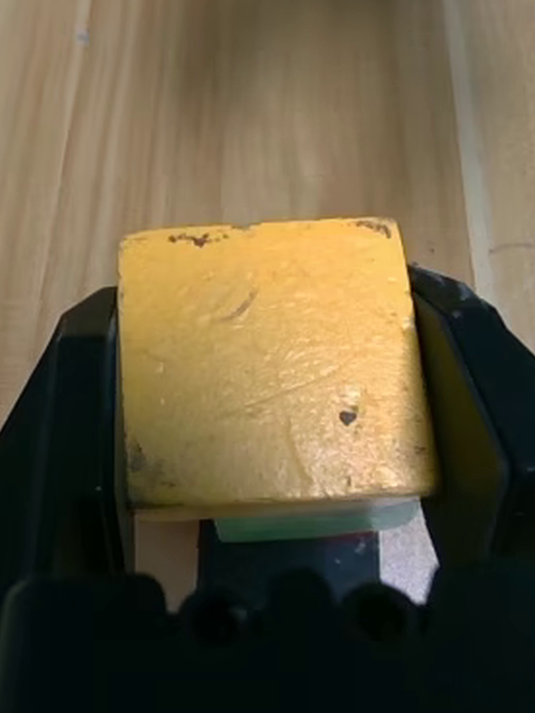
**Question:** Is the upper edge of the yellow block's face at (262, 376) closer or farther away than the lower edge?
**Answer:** farther away

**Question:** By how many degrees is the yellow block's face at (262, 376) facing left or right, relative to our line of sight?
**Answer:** 2° right

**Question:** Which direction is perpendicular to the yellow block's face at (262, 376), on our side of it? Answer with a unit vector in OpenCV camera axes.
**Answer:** (0.04, -0.29, -0.96)

